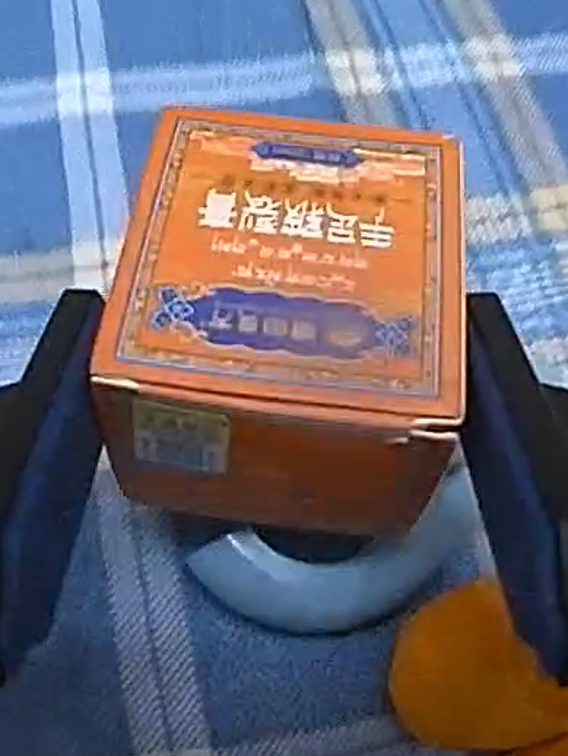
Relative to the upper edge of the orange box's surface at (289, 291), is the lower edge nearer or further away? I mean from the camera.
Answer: nearer
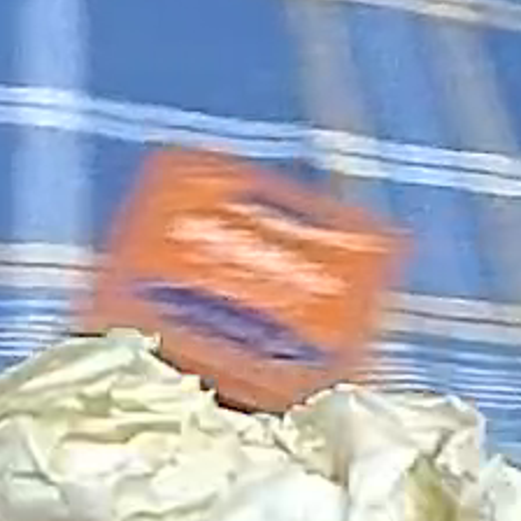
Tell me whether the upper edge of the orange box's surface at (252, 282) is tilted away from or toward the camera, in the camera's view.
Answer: away
